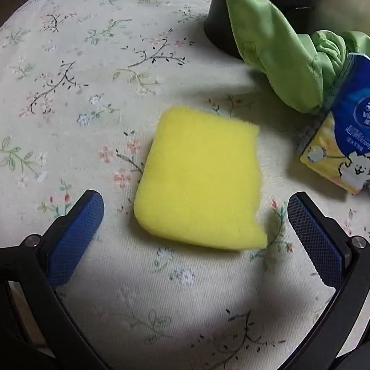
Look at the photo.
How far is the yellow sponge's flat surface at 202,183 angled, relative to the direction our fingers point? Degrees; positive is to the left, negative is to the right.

-7

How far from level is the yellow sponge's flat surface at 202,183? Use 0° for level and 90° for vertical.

3 deg

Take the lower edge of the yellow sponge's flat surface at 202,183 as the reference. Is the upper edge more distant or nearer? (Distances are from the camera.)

more distant

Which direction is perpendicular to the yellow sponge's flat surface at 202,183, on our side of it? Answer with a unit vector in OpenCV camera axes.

(0.06, -0.27, -0.96)

